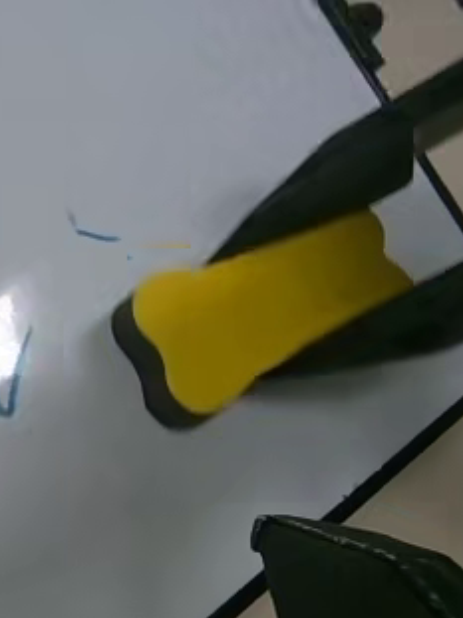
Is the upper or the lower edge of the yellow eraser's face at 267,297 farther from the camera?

Upper.

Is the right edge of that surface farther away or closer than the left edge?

Farther away.

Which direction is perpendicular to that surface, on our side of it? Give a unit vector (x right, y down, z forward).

x=0.44, y=-0.37, z=-0.82

